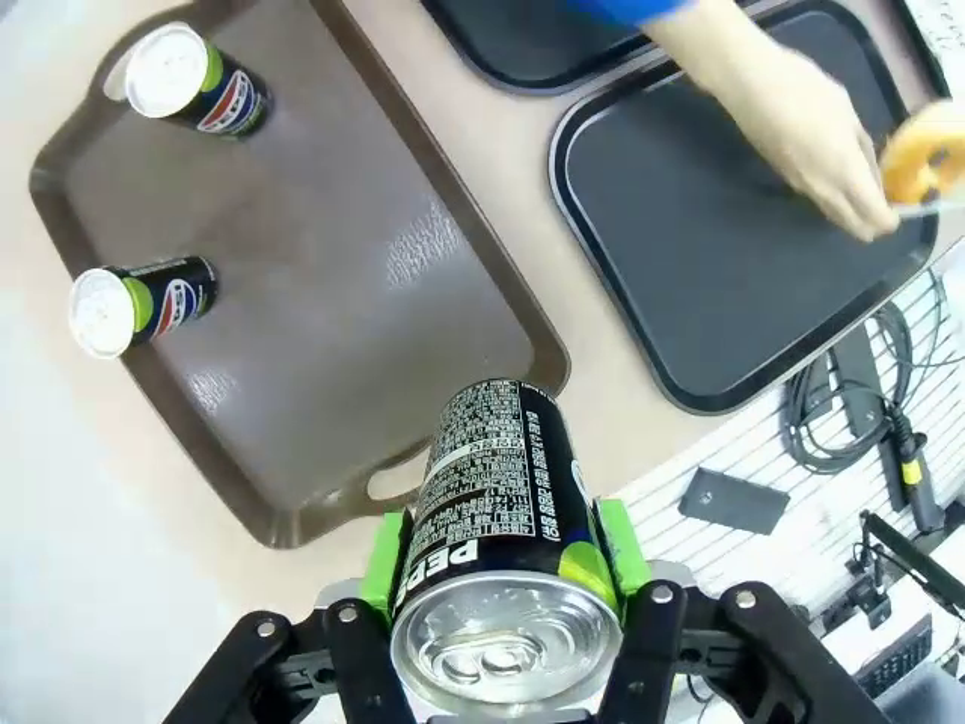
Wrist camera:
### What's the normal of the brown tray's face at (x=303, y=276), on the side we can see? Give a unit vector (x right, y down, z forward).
[0.06, 0.26, -0.96]

